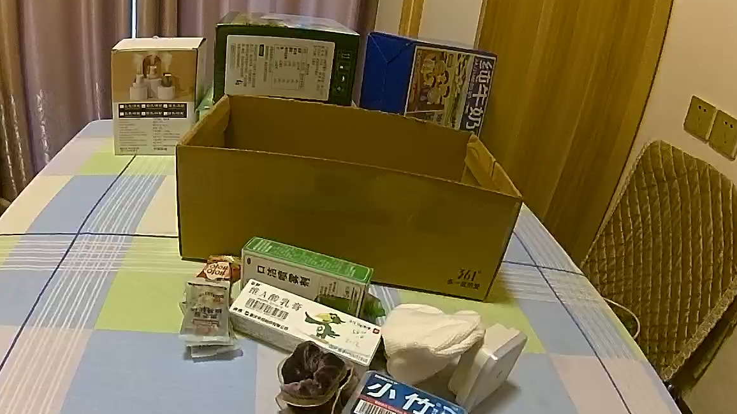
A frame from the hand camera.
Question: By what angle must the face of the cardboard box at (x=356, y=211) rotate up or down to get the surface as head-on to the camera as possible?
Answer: turn it 28° up

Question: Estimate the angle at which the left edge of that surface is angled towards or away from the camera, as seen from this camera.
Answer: 1° towards

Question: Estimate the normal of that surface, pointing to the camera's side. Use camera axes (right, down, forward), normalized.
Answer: (0.04, 0.46, -0.89)

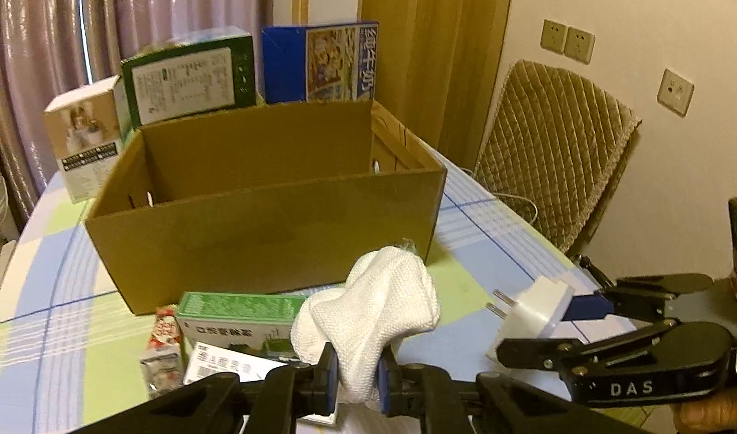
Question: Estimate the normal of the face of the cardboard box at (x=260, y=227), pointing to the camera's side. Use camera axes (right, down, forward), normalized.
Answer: (0.31, 0.59, -0.74)

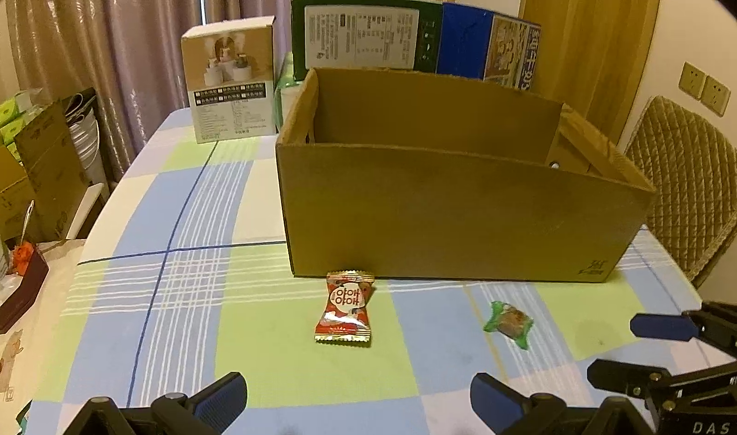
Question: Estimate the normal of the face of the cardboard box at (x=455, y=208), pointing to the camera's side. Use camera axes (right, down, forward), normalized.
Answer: (0.03, 0.63, -0.77)

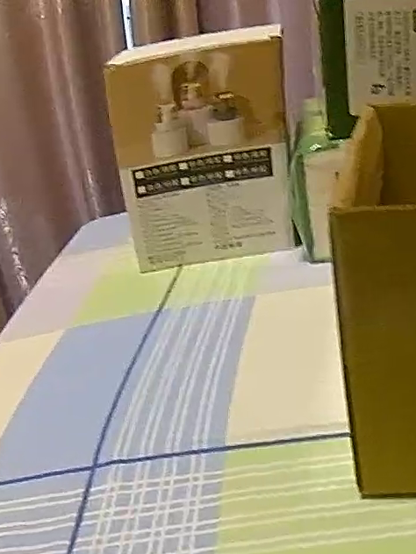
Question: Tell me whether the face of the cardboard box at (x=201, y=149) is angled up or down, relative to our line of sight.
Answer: down

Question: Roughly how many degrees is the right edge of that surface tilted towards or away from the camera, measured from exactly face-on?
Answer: 7° towards

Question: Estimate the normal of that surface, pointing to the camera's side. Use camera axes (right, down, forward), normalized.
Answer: (-0.10, 0.39, -0.92)

